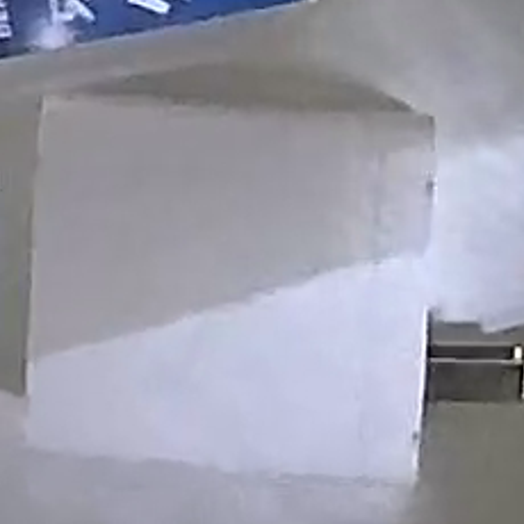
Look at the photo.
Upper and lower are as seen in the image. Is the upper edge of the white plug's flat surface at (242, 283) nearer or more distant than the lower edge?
nearer
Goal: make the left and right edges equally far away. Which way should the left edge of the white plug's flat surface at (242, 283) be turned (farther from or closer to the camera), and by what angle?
turn it closer to the camera by 3°
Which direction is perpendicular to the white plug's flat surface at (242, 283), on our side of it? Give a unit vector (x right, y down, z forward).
[-0.04, 0.14, -0.99]
